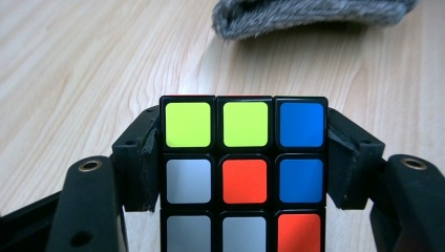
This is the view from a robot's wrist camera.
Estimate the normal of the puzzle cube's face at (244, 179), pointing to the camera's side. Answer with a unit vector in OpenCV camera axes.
(0.00, -0.06, -1.00)

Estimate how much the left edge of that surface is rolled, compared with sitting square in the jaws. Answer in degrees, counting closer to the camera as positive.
0

